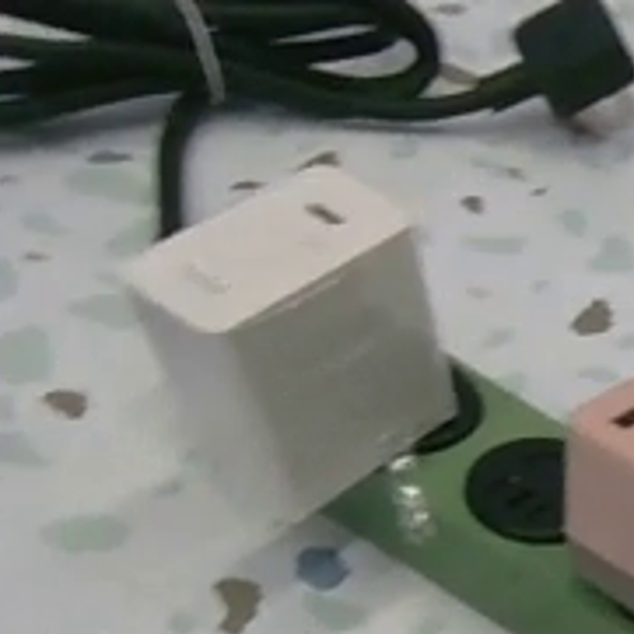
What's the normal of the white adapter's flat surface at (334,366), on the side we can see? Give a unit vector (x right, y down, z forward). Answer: x=0.65, y=0.38, z=-0.66
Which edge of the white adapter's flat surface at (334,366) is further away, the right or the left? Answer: right
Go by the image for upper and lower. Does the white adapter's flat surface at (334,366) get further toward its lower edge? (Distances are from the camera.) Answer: yep
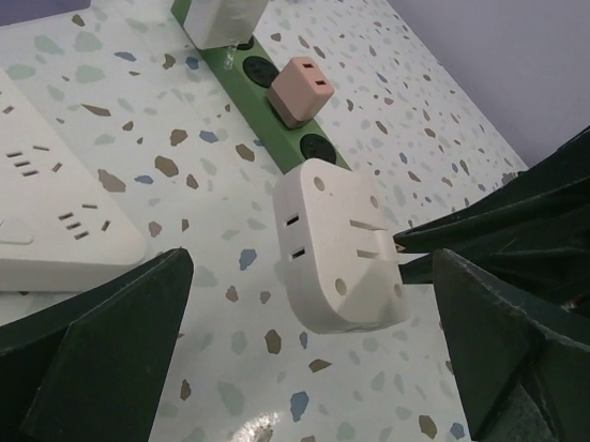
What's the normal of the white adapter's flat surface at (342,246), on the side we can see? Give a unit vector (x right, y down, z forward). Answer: x=0.67, y=-0.37, z=-0.64
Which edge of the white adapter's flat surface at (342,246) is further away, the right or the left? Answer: right
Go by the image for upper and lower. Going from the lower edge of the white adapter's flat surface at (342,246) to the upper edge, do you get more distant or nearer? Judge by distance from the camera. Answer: more distant
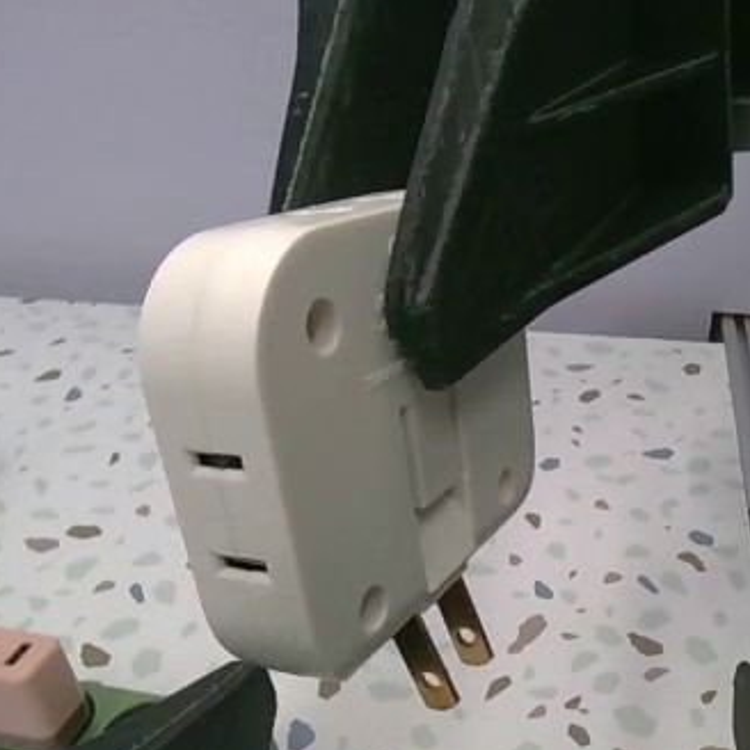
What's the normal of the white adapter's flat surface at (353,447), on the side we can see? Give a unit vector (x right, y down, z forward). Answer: x=0.81, y=0.05, z=-0.59
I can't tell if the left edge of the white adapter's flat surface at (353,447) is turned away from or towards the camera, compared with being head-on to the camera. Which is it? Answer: towards
